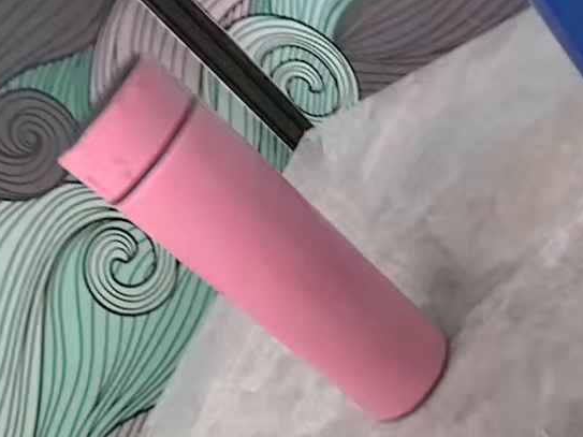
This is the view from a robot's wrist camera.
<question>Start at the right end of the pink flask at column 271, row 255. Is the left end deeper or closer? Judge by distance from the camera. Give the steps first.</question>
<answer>Ends: left column 100, row 104; right column 427, row 394
Axis, right to left (right, down, forward): (-0.71, -0.62, -0.33)
Result: Closer</answer>
